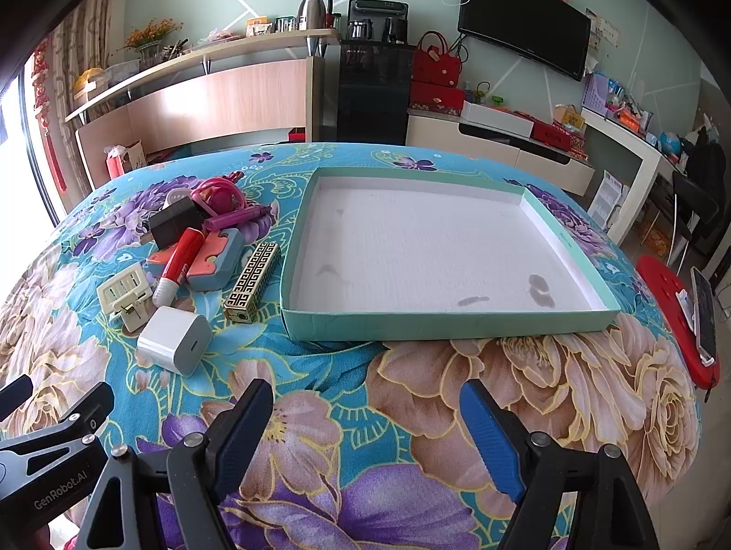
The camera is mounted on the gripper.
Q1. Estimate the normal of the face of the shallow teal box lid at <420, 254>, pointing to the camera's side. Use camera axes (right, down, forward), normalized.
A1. x=0.05, y=-0.72, z=-0.69

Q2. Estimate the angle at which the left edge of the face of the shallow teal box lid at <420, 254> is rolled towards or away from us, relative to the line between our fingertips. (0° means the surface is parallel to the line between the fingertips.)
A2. 2 degrees towards.

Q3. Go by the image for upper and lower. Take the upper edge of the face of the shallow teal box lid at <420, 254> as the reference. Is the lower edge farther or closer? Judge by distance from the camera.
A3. Closer.

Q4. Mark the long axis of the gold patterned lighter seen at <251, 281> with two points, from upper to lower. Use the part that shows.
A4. <271, 240> and <233, 322>

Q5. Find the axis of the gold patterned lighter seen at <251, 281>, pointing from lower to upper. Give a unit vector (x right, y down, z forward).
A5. x=0.06, y=-0.66, z=0.75

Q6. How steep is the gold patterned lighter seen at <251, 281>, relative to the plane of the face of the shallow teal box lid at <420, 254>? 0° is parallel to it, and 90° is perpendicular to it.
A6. 2 degrees.

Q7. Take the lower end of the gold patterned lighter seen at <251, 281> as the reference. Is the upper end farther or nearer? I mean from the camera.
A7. Farther.

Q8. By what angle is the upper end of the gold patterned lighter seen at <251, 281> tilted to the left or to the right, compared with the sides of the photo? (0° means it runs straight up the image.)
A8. 25 degrees right.

